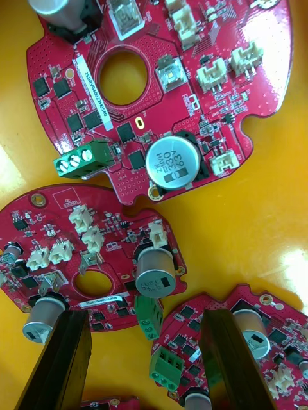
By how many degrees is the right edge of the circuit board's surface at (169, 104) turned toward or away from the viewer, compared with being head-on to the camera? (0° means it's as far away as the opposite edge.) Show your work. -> Normal (right, down, forward): x=-0.23, y=0.23, z=-0.95
Result: 10° toward
